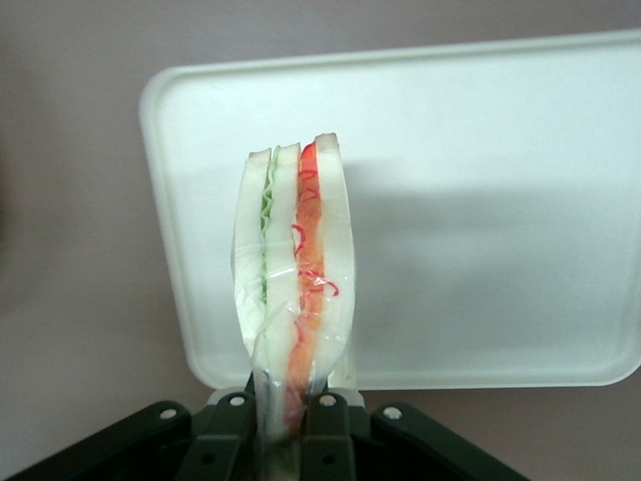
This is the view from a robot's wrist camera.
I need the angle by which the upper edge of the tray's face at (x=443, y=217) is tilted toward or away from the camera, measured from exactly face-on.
14° toward the camera
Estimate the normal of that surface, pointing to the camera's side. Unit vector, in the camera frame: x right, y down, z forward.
x=-0.07, y=0.29, z=-0.95
